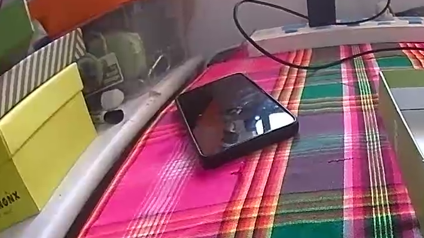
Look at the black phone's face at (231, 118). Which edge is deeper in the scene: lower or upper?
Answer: The upper edge.
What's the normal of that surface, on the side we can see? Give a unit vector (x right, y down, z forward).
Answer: x=-0.27, y=-0.88, z=-0.40
